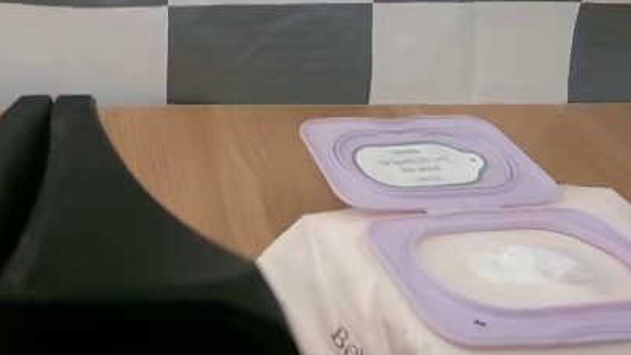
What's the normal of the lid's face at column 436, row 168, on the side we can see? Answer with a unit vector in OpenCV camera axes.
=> [0.17, -0.79, -0.59]
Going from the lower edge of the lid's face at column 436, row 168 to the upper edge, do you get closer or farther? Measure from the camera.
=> Farther.
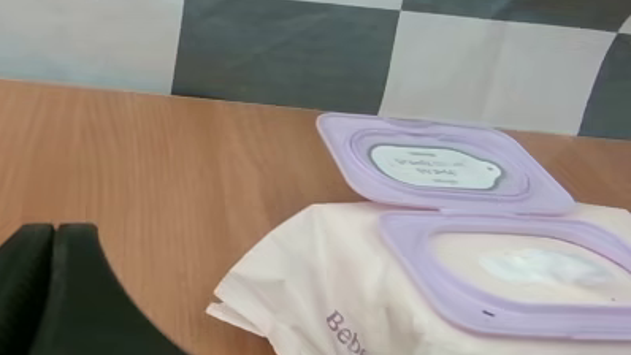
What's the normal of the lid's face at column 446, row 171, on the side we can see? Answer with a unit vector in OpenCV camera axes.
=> [0.29, -0.79, -0.54]
